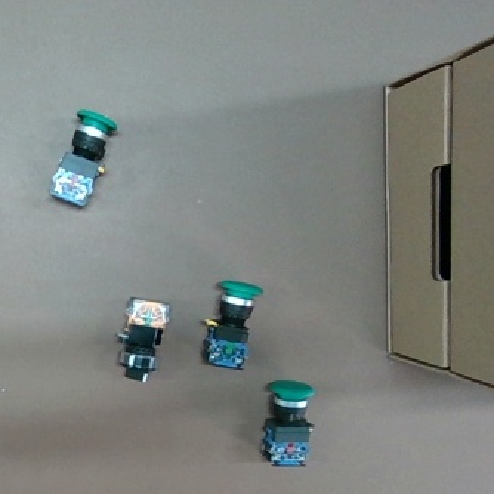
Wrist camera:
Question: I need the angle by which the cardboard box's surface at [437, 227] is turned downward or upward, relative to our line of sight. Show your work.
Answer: Normal (right, down, forward): x=-0.95, y=0.09, z=-0.30
Result: downward by 7 degrees

